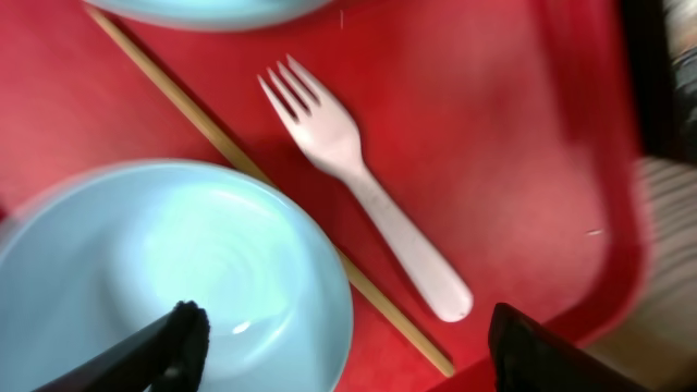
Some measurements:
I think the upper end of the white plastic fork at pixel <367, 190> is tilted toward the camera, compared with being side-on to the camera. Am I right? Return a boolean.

True

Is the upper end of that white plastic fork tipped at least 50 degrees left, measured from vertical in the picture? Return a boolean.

False

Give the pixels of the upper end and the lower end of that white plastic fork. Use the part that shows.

<273, 64> and <462, 318>

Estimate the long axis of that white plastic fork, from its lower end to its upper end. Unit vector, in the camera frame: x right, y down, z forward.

[-0.58, -0.76, -0.29]

